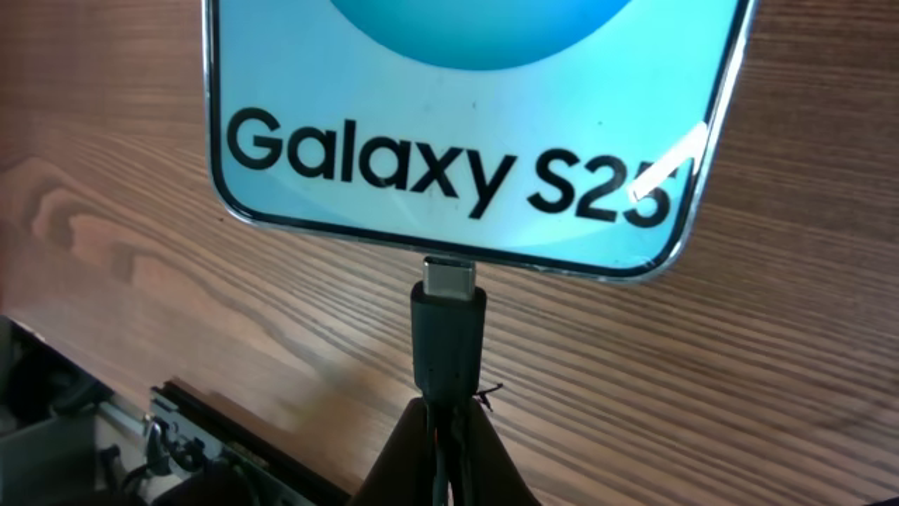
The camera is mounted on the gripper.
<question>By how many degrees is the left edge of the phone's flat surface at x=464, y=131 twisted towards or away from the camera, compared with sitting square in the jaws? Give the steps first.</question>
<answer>Normal (right, down, forward): x=-0.12, y=0.24, z=-0.96
Line between the fingertips: x=1.00, y=0.01, z=0.00
Result: 7° away</answer>
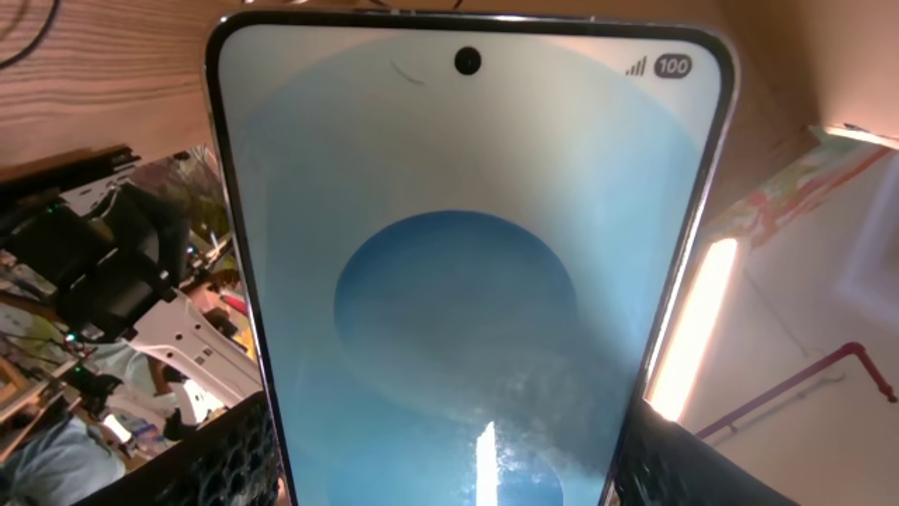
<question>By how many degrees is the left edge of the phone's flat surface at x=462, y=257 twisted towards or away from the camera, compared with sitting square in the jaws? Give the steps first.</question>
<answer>Normal (right, down, forward): x=-0.02, y=0.41, z=-0.91
Line between the fingertips: x=1.00, y=0.01, z=0.00
Result: 1° away</answer>
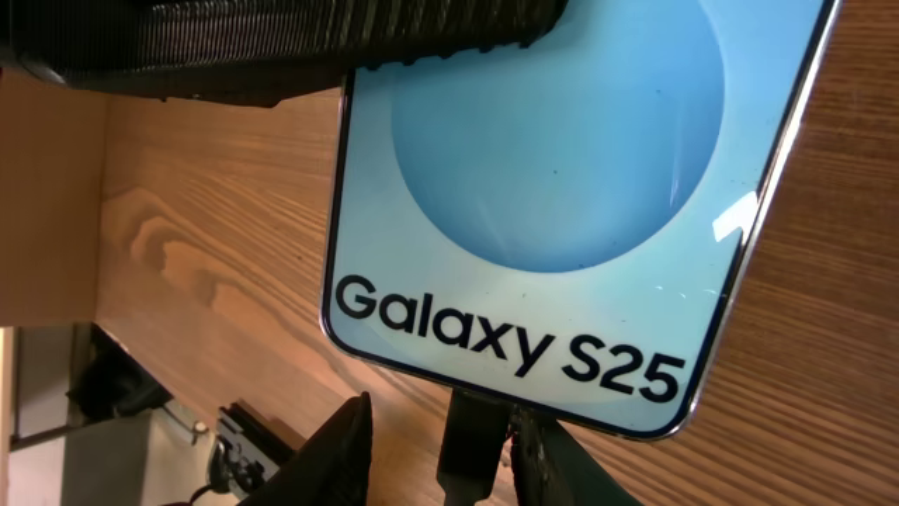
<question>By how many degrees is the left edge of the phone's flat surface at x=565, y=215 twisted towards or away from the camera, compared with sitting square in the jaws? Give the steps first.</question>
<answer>Normal (right, down, forward): x=-0.28, y=0.15, z=-0.95
Line between the fingertips: x=1.00, y=0.01, z=0.00
Result: 17° away</answer>
